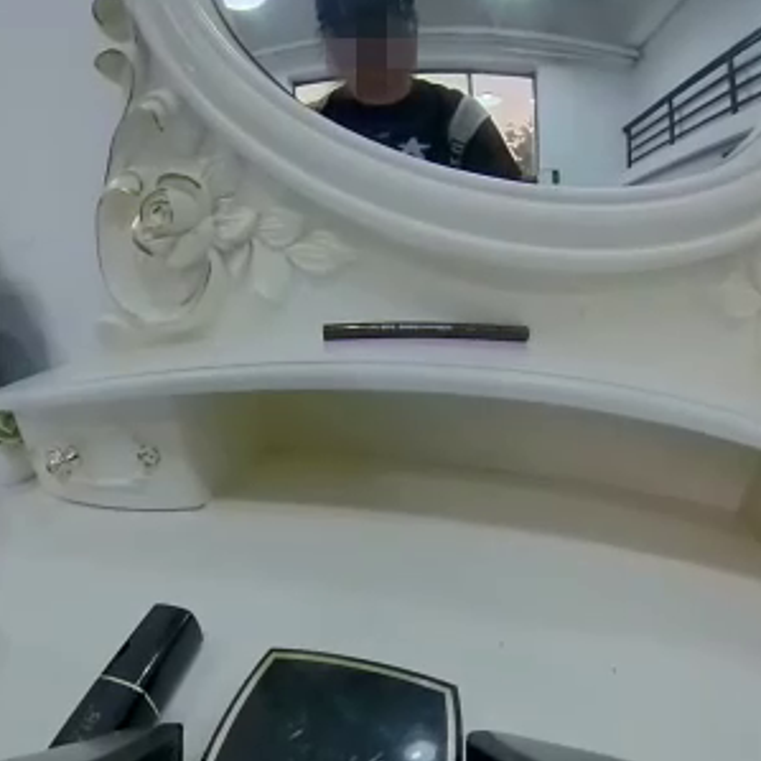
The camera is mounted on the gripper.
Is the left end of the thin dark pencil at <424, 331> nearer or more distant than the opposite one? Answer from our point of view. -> nearer
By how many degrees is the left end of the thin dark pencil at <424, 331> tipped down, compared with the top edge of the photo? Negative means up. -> -1
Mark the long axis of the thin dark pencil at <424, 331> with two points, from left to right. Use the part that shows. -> <324, 332> and <528, 337>
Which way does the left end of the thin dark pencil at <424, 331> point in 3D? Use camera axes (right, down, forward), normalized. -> [-0.99, 0.01, -0.11]
